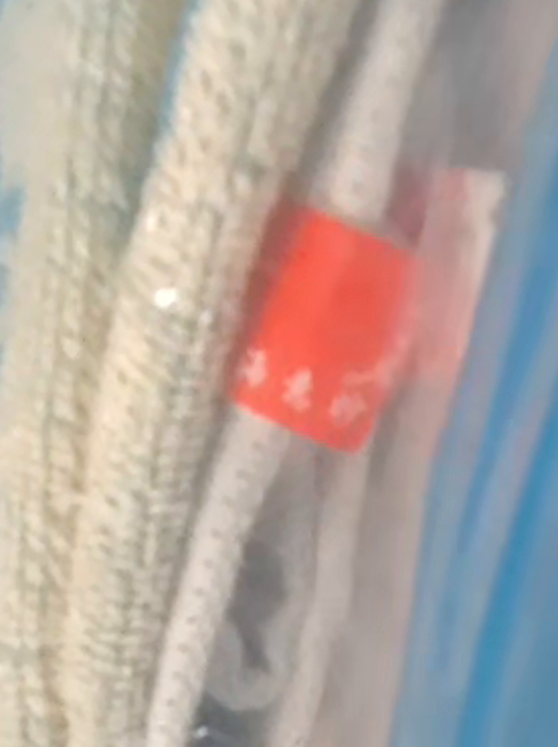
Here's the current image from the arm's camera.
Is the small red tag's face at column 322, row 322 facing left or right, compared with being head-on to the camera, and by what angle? 16° left
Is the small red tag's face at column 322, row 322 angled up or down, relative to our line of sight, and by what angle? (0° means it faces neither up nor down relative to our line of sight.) 8° down
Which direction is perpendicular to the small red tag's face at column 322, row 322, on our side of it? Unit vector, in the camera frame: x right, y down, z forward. (-0.30, 0.17, -0.94)
